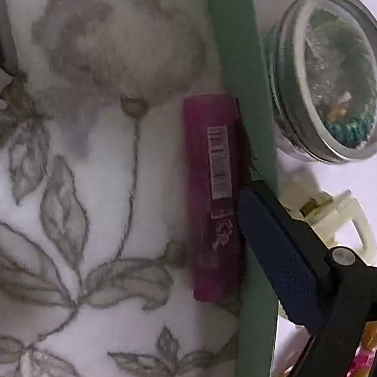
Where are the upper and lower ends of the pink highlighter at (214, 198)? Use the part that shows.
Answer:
(207, 95) and (215, 301)
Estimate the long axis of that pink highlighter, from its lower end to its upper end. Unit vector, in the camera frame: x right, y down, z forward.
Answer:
[-0.07, -0.98, -0.16]
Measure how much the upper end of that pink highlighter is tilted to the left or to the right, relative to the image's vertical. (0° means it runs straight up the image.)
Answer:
Left by 2°
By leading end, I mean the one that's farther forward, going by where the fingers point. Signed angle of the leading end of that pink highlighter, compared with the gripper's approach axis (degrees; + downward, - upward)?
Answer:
-66
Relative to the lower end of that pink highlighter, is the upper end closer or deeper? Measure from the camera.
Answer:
Closer
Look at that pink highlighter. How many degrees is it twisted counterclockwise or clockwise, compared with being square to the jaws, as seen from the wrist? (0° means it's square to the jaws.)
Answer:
CCW by 5°
